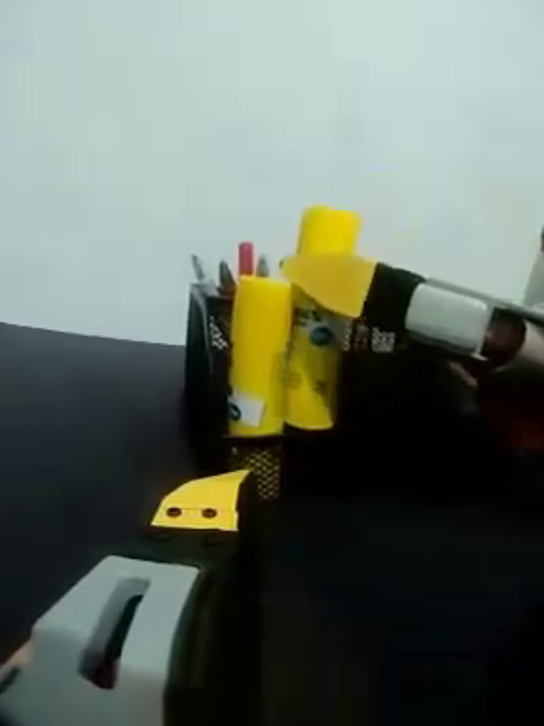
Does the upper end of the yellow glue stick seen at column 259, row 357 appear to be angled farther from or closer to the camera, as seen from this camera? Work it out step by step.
Ends: upper column 267, row 277; lower column 257, row 437
Axis, lower to upper (right, down, forward): (0.08, -0.97, -0.21)
Result: closer to the camera
